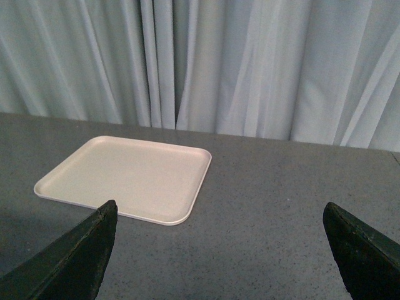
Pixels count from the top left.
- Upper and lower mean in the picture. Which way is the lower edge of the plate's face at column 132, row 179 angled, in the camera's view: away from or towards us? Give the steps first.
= Normal (right, down, forward): x=-0.01, y=-0.85, z=-0.52
Result: towards
